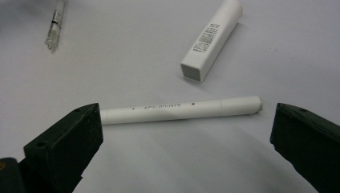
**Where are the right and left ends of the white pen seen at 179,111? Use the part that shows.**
262,104 and 100,117

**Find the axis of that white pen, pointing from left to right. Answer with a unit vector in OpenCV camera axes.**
x=0.98, y=-0.10, z=-0.19

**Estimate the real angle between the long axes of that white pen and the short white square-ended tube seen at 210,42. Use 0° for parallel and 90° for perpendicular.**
57 degrees

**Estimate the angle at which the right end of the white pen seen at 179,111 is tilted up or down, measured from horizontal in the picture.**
5 degrees up

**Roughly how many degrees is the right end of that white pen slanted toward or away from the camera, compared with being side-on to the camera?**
10 degrees toward the camera

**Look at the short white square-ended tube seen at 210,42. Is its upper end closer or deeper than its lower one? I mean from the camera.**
Deeper

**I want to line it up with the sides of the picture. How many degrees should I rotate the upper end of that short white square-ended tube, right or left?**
Turn it 35 degrees left

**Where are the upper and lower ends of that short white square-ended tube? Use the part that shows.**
239,1 and 186,77

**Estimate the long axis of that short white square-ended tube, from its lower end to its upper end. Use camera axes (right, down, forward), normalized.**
x=0.54, y=-0.78, z=0.32

